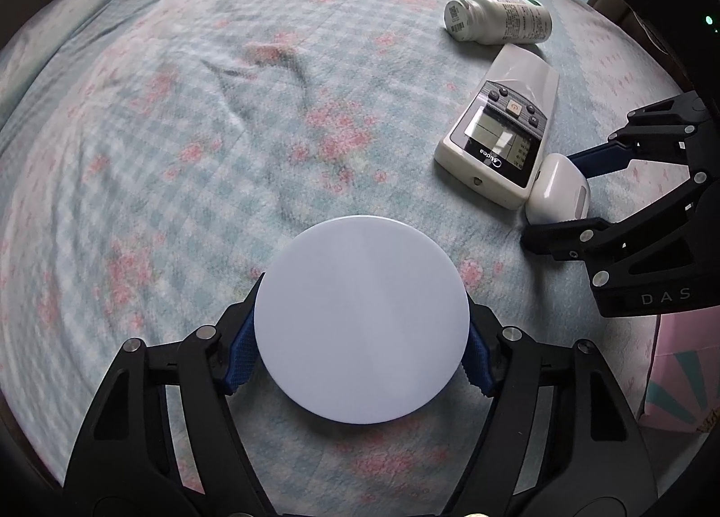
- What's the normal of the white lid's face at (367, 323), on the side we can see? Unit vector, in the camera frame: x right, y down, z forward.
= [0.07, -0.21, -0.97]
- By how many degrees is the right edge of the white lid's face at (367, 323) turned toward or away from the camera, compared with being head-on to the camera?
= 5° away from the camera
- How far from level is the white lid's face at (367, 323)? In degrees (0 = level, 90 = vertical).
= 2°
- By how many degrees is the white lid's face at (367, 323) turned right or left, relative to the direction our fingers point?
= 4° right
